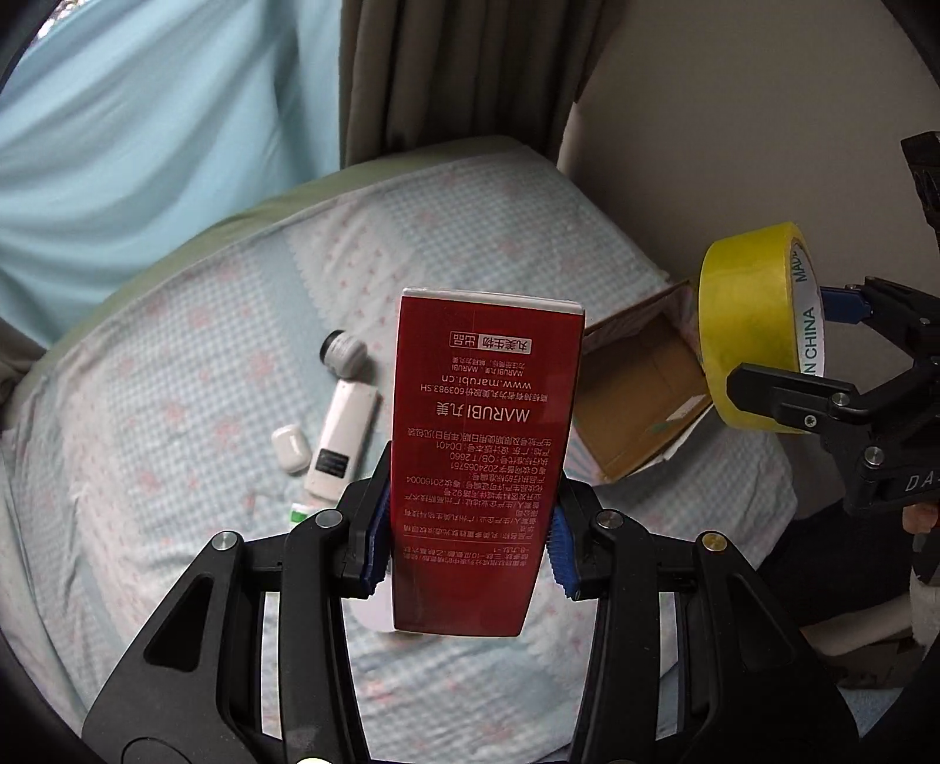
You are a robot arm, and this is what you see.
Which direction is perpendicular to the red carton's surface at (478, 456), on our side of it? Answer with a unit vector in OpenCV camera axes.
(0.01, 0.15, -0.99)

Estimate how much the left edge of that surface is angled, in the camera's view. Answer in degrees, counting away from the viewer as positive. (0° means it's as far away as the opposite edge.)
-2

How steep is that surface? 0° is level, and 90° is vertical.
31 degrees

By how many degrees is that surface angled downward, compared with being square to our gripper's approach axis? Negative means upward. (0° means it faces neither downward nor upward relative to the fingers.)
-9

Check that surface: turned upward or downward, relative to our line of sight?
downward

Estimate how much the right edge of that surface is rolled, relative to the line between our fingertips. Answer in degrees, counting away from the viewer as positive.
0

